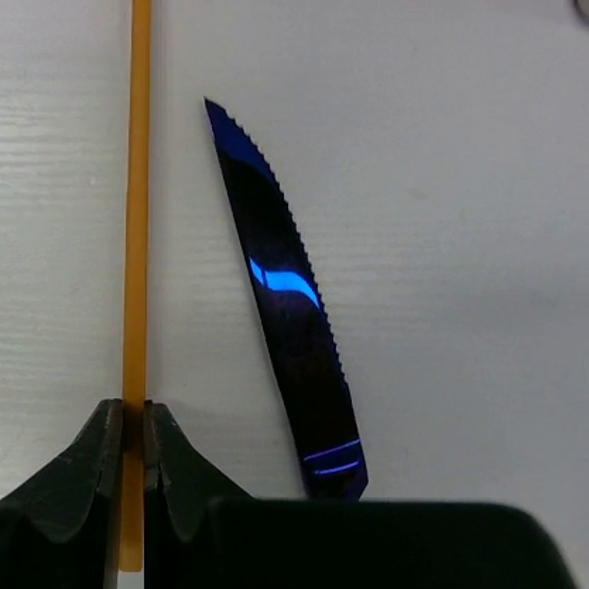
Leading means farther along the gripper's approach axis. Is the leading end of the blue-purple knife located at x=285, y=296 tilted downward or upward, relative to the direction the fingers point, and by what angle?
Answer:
up by 50 degrees
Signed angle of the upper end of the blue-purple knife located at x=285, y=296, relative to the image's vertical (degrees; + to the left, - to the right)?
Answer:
18
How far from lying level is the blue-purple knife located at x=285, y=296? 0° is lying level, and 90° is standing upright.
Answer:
1 degree
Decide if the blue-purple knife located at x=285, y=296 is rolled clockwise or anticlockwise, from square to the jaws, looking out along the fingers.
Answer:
anticlockwise
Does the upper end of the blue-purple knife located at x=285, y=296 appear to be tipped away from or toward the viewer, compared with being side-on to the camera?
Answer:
toward
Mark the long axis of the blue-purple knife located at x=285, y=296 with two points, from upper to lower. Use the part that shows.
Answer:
x=219, y=93 and x=350, y=500
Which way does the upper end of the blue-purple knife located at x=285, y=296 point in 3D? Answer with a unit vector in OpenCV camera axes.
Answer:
[-0.30, -0.94, -0.16]
